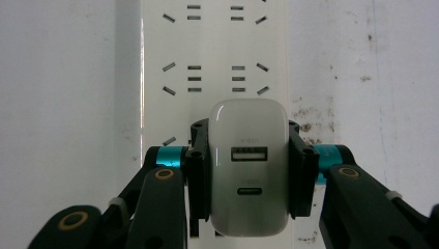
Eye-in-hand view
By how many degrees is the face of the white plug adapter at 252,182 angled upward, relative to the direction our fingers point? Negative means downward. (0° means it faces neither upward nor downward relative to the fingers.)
17
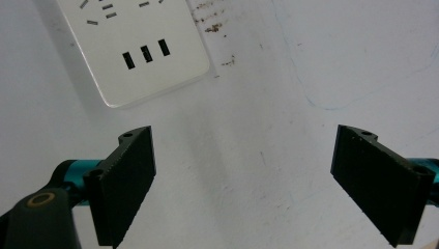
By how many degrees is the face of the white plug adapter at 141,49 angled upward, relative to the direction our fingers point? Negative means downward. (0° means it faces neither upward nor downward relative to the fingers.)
15
